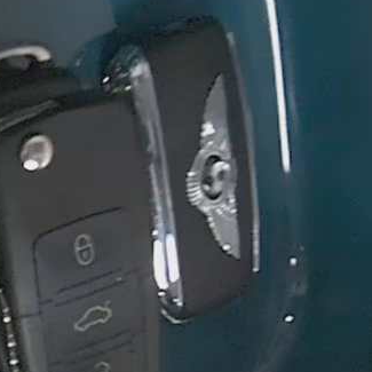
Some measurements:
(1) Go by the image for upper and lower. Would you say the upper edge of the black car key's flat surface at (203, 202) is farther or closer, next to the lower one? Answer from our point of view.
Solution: Closer.
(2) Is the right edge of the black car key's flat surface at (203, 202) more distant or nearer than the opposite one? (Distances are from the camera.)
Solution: More distant.
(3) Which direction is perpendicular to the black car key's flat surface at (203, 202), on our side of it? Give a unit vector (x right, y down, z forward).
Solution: [0.68, 0.11, -0.72]
